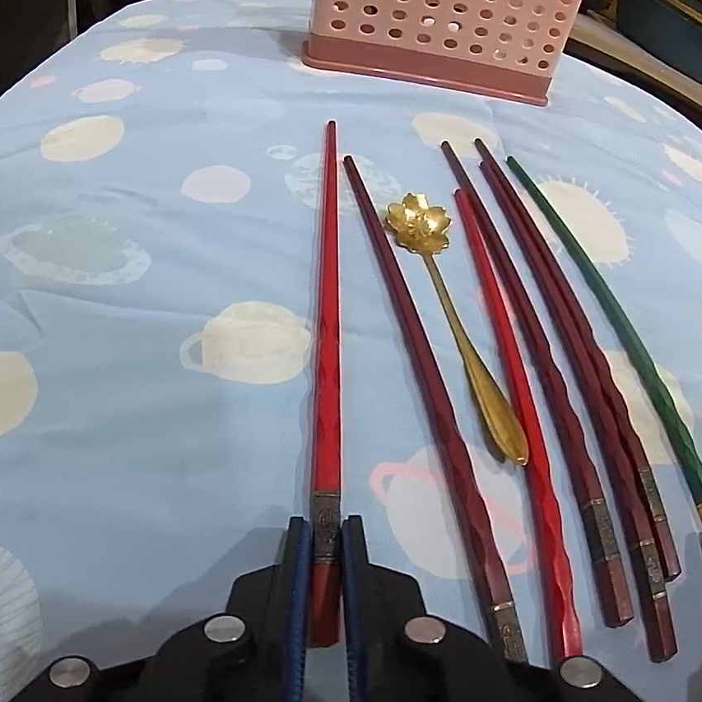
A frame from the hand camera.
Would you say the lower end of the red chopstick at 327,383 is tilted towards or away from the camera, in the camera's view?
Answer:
Towards the camera
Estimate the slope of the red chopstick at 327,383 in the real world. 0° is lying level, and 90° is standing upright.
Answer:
1 degree
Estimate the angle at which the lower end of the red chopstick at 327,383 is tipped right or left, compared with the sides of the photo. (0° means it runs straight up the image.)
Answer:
1 degree left
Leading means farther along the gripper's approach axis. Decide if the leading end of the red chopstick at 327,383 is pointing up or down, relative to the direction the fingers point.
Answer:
Up
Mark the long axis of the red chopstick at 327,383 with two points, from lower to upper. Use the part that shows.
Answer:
323,646 and 330,121
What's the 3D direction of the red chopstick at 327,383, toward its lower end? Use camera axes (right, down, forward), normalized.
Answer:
[0.01, 0.79, -0.61]
